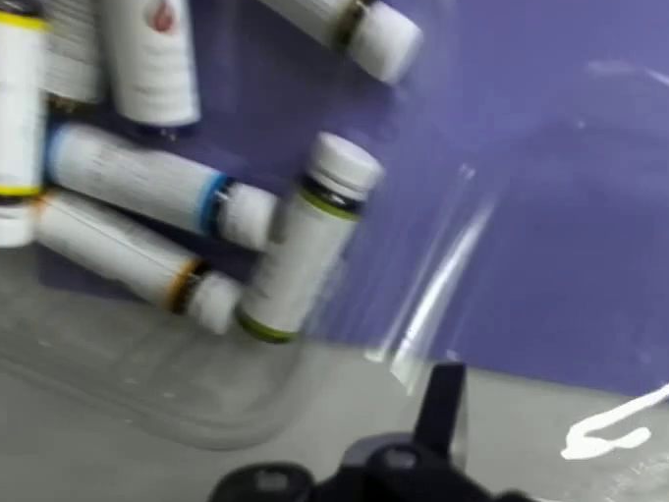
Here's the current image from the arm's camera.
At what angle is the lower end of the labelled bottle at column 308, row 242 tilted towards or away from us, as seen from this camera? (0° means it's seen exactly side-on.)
Away from us by 20 deg.
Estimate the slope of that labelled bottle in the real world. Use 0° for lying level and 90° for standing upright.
1 deg.
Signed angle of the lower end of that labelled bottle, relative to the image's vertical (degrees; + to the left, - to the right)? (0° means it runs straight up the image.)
26
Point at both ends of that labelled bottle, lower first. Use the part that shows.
column 261, row 340 and column 355, row 144
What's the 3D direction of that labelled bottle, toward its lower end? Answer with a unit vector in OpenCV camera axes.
[-0.41, 0.85, 0.34]
